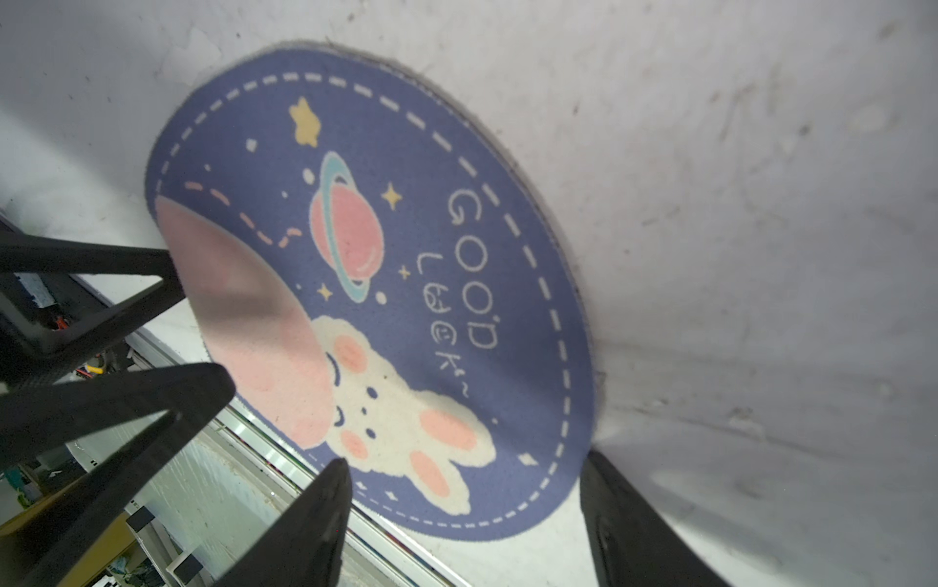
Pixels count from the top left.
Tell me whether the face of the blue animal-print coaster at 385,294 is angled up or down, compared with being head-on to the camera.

Down

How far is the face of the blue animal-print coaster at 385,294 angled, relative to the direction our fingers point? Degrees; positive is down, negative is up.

1

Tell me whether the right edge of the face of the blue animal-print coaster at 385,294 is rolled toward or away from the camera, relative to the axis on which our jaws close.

Toward

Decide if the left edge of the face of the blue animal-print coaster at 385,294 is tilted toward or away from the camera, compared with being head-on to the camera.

Away

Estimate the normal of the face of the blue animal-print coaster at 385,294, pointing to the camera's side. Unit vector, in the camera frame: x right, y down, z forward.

(-0.41, 0.43, -0.81)

